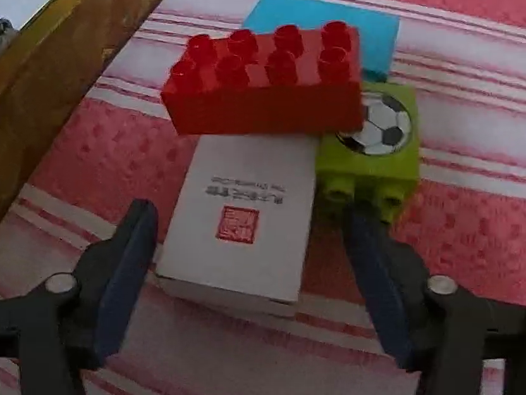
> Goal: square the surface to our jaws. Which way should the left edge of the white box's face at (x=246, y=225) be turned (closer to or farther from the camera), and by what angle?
Turn it 6° closer to the camera.
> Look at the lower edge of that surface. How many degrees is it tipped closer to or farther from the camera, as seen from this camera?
23° closer.
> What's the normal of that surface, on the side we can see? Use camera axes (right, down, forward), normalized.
(-0.07, -0.46, -0.89)
